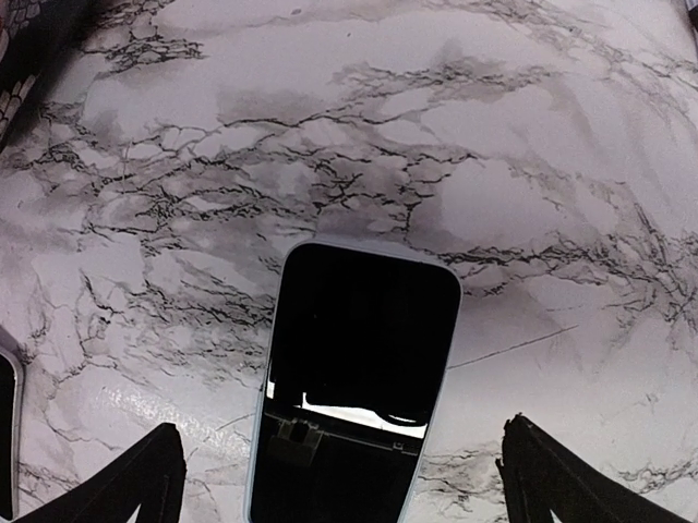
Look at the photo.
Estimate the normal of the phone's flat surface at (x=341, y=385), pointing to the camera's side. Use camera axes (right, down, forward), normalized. [-0.06, 0.02, -1.00]
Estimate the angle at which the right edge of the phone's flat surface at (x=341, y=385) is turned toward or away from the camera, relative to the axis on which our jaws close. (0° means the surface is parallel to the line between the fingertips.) 5° toward the camera
